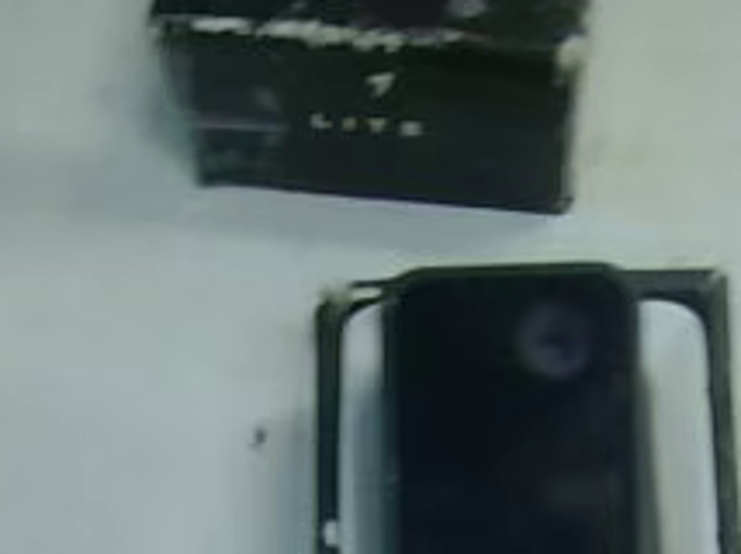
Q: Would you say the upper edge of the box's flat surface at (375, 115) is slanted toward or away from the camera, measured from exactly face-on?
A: toward
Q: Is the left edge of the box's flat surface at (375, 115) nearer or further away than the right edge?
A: further away
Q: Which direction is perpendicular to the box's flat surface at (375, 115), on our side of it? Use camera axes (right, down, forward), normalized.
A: (-0.17, 0.72, -0.67)
